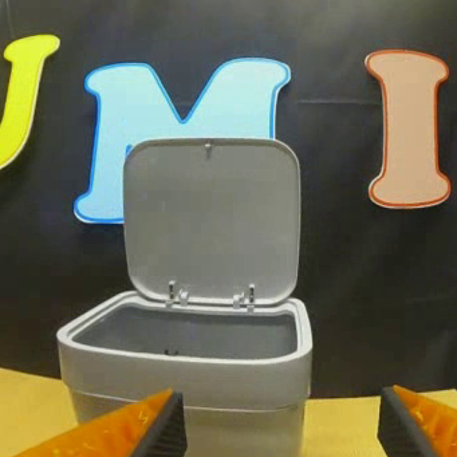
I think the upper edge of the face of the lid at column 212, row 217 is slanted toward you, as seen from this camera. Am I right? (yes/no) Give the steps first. Normal (right, down, forward): [-0.16, 0.23, -0.96]
Result: Yes
